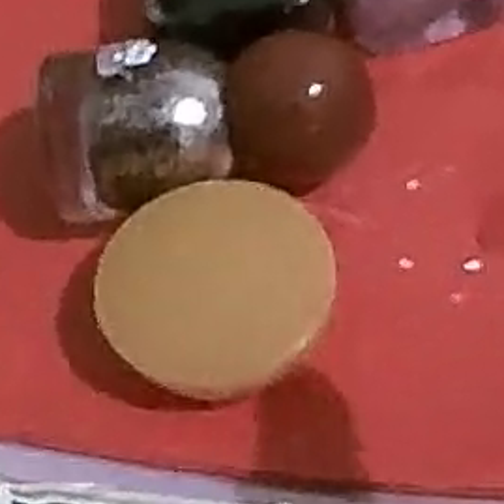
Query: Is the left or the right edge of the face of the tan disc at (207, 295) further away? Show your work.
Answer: Normal (right, down, forward): (-0.17, -0.44, -0.88)
Result: Left
